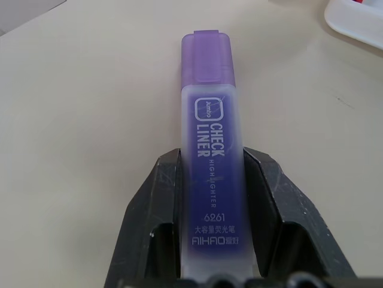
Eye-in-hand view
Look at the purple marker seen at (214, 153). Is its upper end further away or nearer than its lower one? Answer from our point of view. further away
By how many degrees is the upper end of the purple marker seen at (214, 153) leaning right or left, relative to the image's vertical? 4° left
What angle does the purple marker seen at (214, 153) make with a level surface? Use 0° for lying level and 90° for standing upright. 1°
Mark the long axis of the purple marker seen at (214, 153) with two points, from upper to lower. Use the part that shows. (205, 30) and (222, 280)
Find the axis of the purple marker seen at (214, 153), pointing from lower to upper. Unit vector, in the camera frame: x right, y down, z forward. [-0.02, -0.91, 0.42]
